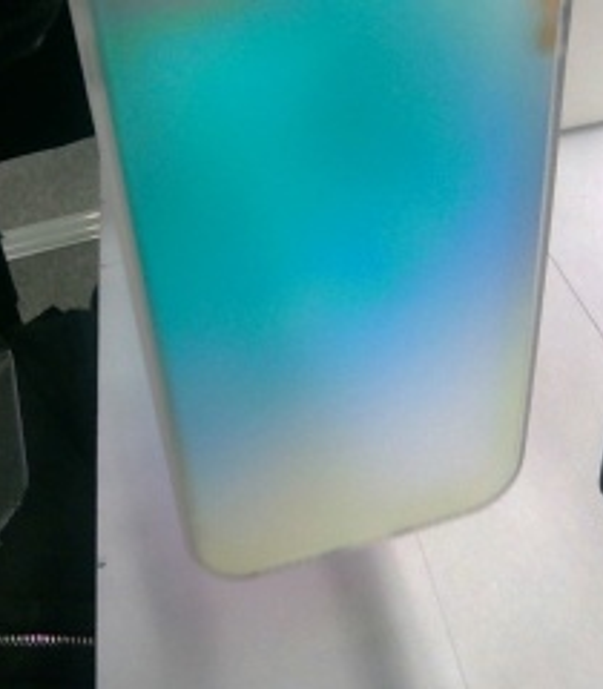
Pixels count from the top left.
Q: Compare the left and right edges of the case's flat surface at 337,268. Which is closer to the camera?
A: Left
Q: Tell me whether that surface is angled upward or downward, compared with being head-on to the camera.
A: Down
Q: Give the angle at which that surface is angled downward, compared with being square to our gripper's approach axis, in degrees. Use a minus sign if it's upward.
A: 5
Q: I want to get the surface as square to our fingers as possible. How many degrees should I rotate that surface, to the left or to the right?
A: Turn it 12° left
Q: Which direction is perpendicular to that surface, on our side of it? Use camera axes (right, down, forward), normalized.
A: [0.28, 0.38, -0.88]
